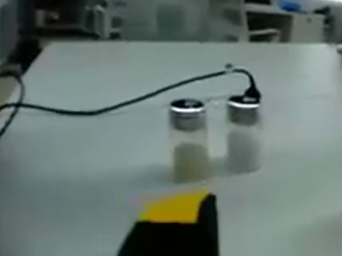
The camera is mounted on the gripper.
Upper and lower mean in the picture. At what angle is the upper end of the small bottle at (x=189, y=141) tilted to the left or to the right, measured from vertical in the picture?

to the left by 3 degrees

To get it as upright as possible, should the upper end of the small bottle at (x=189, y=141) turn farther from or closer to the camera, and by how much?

turn it closer to the camera by 2 degrees

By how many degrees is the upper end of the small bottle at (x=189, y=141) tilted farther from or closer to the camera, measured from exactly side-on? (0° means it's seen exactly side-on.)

closer to the camera by 26 degrees

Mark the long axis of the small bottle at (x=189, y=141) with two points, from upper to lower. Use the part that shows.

(x=188, y=99) and (x=193, y=183)

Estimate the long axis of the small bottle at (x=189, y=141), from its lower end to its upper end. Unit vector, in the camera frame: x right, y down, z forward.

(-0.03, -0.92, -0.40)

